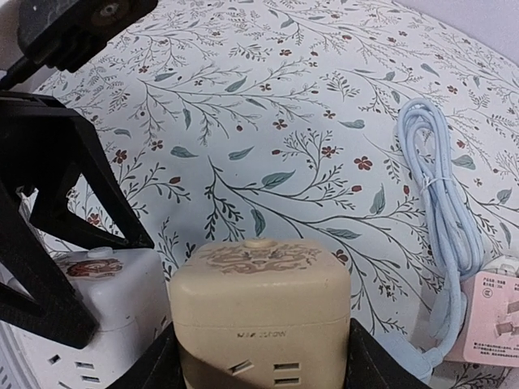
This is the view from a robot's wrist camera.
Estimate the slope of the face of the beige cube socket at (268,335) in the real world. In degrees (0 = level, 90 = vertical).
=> 29°.
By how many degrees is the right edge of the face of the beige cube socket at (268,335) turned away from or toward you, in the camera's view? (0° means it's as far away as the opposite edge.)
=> Away from me by 2°.
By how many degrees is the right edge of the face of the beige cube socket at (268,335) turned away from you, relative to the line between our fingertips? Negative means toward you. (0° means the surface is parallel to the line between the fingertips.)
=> 0
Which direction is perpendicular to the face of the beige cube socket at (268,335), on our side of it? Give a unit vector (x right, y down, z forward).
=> (-0.01, 0.01, -1.00)
